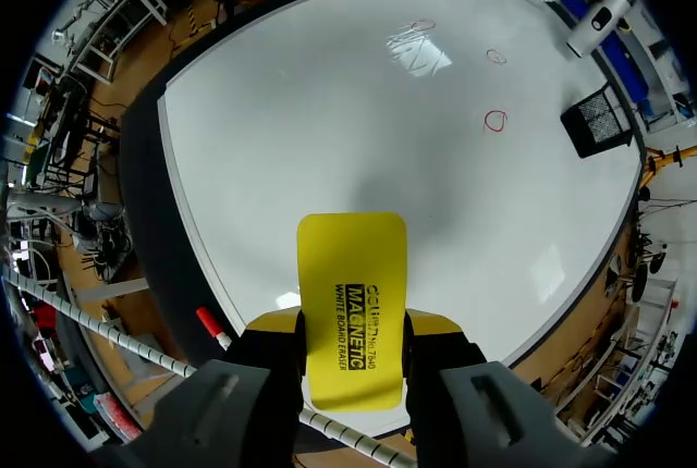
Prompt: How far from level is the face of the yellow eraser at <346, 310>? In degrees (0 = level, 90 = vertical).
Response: 2°

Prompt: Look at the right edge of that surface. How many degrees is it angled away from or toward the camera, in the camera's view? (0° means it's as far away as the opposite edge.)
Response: Toward by 1°

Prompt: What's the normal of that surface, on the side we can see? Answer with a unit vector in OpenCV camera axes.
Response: [-0.02, 0.03, -1.00]

